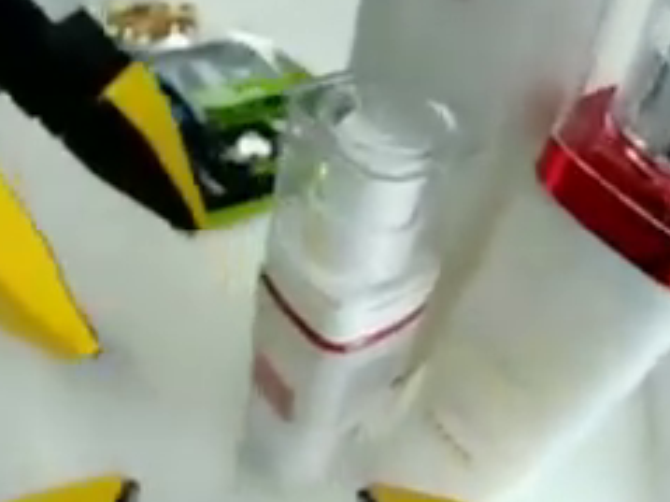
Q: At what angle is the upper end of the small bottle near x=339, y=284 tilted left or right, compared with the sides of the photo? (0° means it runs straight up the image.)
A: right by 13°
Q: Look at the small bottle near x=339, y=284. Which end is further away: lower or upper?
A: lower
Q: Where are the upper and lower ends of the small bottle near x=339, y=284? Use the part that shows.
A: x=380, y=83 and x=291, y=483
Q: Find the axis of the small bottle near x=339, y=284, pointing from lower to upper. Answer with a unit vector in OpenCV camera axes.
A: (0.16, -0.78, -0.60)
